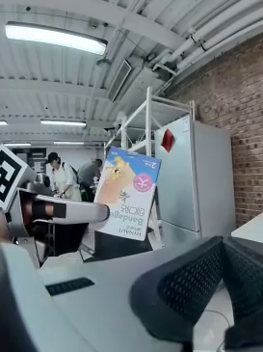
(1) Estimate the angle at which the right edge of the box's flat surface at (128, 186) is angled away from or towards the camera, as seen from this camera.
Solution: Towards by 13 degrees
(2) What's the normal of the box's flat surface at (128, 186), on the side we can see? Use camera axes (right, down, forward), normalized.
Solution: x=-0.20, y=-0.17, z=-0.96
